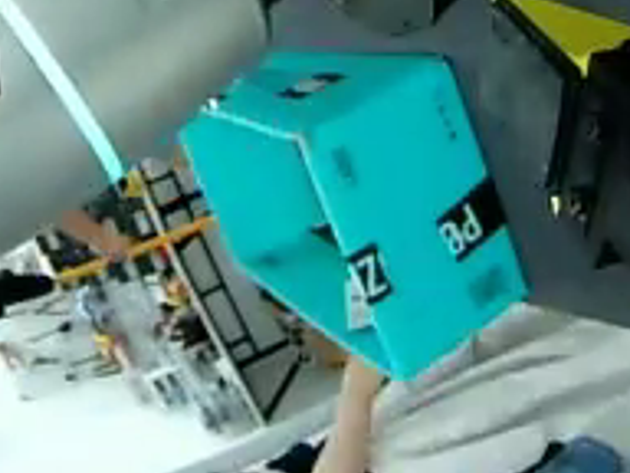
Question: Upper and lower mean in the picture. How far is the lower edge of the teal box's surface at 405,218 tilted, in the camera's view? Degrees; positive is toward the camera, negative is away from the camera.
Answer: -15

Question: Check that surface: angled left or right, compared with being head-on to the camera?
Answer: right

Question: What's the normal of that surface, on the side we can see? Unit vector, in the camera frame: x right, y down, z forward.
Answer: x=0.46, y=0.25, z=-0.85

